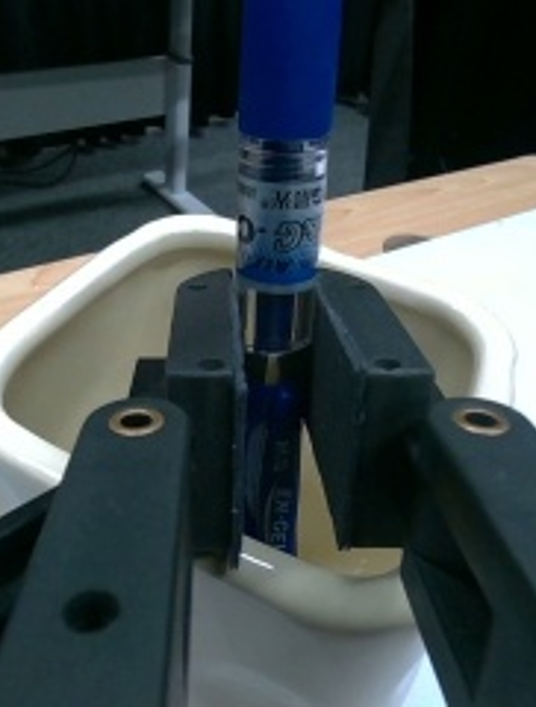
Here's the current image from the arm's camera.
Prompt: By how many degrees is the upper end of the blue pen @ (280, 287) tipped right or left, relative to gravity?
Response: 5° left.

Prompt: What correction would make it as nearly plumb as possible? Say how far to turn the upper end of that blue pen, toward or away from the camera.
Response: Turn it 7° toward the camera.

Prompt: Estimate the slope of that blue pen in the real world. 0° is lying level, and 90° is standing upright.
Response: 81°.

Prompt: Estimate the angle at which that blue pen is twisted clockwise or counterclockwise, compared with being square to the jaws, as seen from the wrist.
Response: 0°.

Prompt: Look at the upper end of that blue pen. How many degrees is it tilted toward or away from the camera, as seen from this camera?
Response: 30° toward.

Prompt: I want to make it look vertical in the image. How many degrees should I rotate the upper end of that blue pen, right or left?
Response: Turn it 2° left.

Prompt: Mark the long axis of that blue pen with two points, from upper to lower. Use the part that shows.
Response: (291, 1) and (268, 550)

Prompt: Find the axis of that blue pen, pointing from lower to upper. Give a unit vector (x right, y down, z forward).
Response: x=0.03, y=-0.86, z=-0.51

